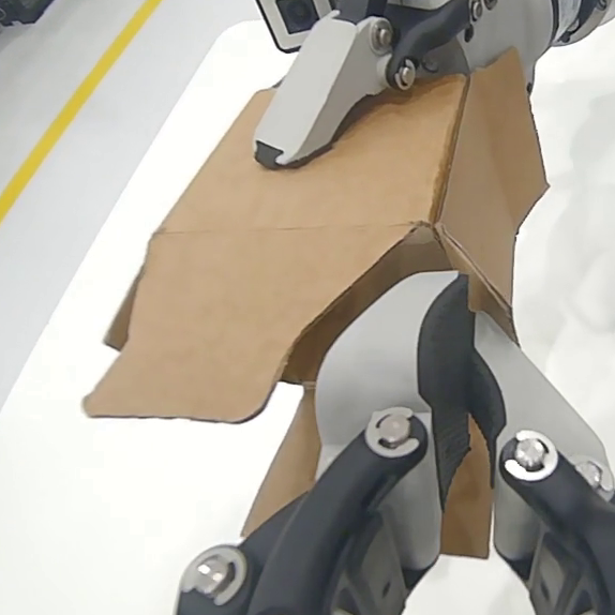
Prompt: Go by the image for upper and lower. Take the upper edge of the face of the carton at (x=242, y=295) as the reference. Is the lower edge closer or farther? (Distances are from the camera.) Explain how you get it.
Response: Normal (right, down, forward): [-0.41, -0.50, -0.76]
Result: Closer.

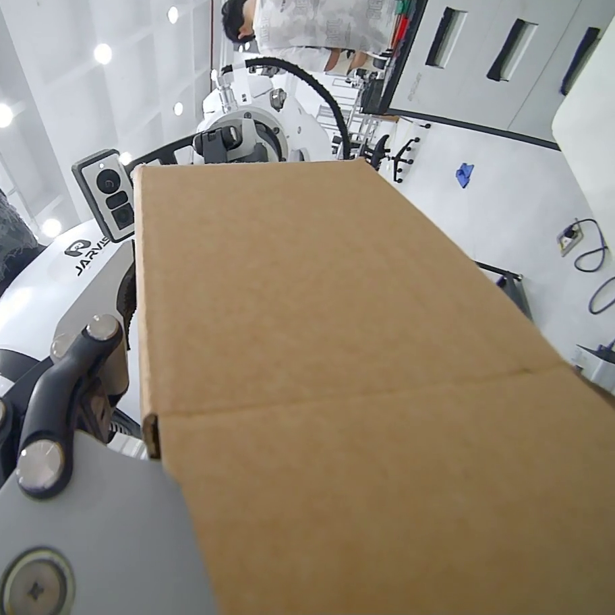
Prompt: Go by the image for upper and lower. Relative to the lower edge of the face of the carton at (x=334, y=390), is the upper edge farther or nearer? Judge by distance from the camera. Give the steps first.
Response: Normal (right, down, forward): [0.29, -0.54, -0.79]
Result: Farther.

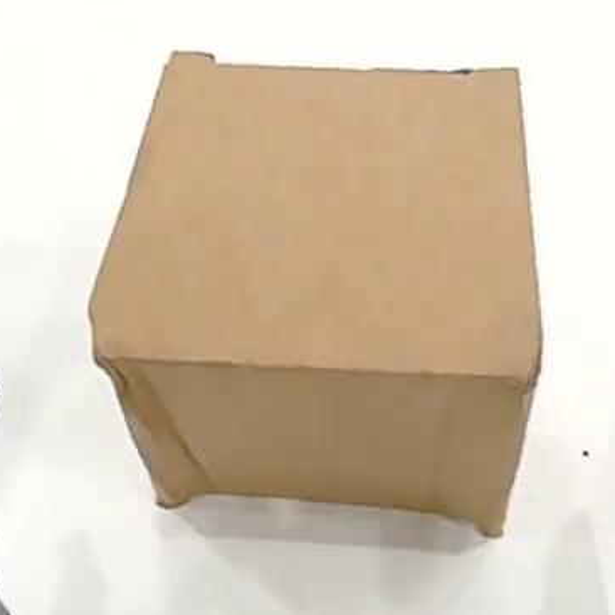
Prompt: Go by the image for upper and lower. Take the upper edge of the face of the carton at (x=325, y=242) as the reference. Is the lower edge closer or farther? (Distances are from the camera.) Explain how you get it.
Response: Normal (right, down, forward): [-0.08, -0.46, -0.89]
Result: Closer.

